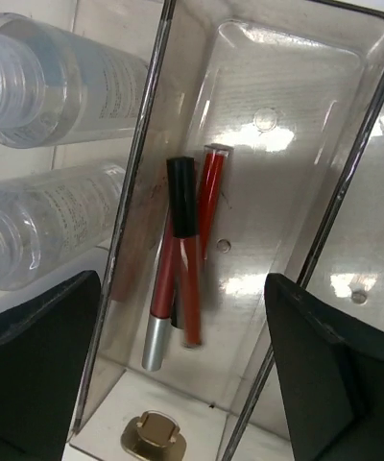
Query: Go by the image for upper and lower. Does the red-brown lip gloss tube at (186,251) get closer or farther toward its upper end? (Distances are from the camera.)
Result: Closer
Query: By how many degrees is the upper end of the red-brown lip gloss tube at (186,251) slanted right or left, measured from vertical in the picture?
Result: 5° left
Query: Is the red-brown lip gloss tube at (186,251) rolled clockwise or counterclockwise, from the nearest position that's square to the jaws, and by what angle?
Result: 5° counterclockwise
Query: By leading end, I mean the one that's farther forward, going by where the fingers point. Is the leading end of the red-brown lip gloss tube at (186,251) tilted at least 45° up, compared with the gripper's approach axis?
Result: Yes
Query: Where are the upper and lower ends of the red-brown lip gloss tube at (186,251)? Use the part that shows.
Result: (179,157) and (194,347)
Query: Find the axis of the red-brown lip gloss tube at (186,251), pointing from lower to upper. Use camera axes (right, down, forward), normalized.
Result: x=-0.07, y=-0.95, z=-0.30
